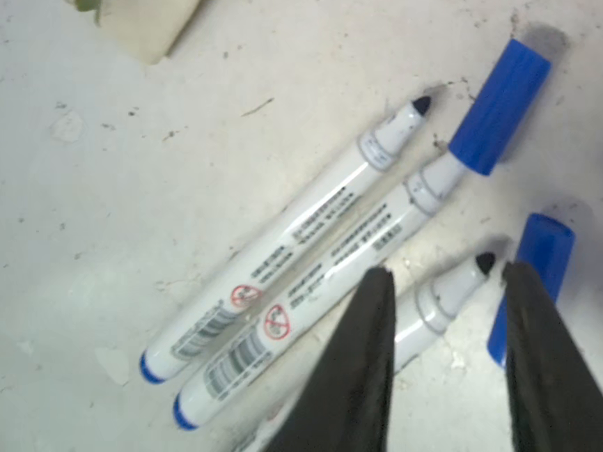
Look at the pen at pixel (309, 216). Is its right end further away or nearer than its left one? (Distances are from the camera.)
Nearer
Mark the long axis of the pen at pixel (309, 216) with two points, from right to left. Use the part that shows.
(429, 97) and (144, 377)
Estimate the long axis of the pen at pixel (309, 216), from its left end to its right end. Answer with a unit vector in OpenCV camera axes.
x=0.63, y=-0.55, z=-0.55
